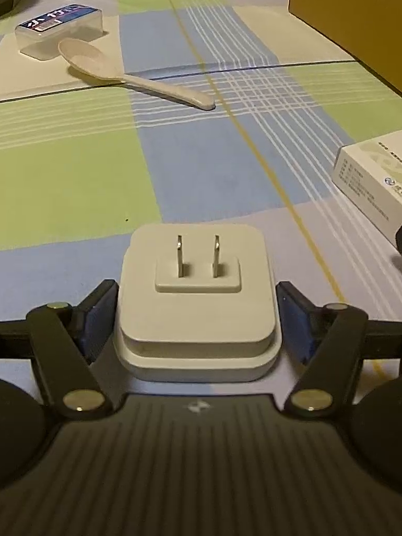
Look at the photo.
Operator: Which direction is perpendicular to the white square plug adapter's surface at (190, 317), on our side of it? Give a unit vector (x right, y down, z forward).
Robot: x=0.02, y=-0.56, z=-0.83
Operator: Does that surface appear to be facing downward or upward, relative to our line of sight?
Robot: Up
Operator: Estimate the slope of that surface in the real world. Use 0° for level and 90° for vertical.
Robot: 1 degree
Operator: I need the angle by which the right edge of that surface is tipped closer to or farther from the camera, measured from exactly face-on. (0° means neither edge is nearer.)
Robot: 0 degrees
